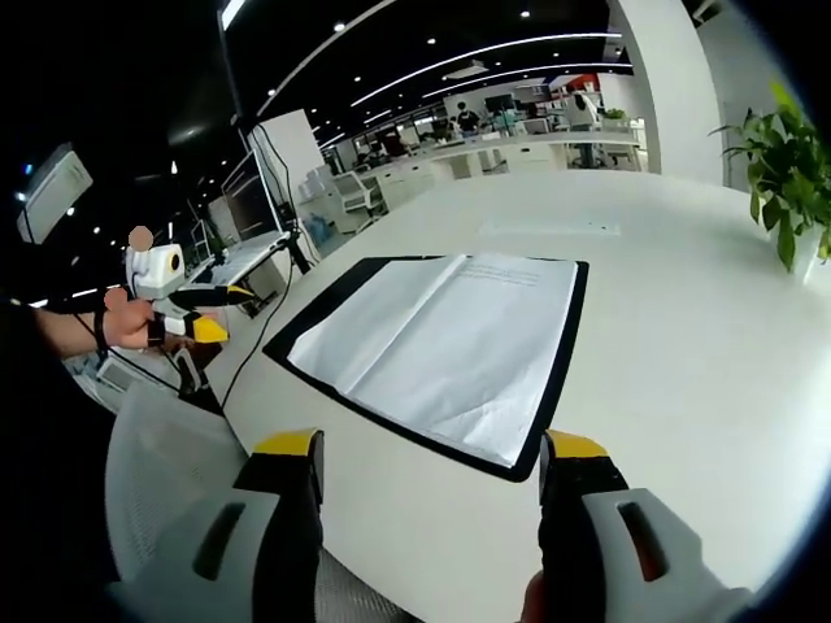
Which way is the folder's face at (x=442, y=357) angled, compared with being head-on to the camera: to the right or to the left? left
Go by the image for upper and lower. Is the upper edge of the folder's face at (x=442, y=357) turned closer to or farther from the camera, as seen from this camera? farther
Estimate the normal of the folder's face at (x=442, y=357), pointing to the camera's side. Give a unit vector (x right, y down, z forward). [-0.33, -0.79, -0.52]
